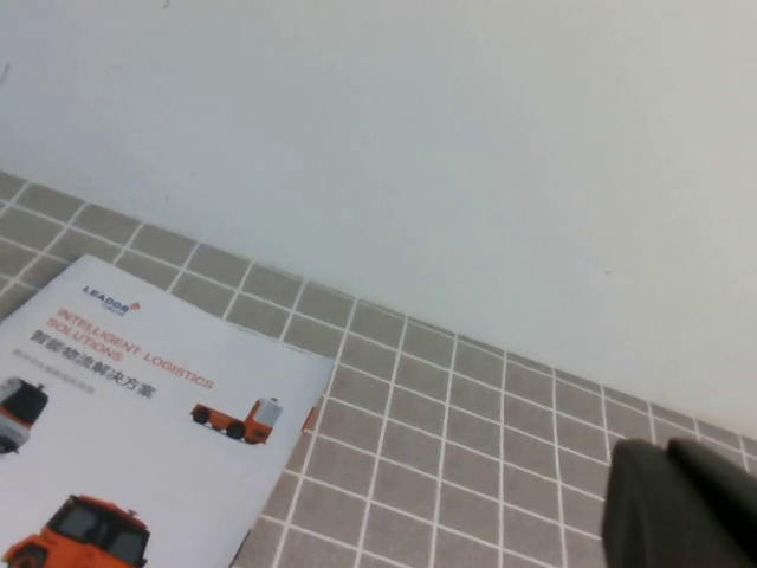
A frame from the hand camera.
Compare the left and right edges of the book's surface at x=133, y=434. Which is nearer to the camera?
The left edge
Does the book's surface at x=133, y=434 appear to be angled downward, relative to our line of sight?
No
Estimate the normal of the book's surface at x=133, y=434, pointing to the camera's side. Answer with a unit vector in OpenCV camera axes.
[0.38, -0.72, -0.58]
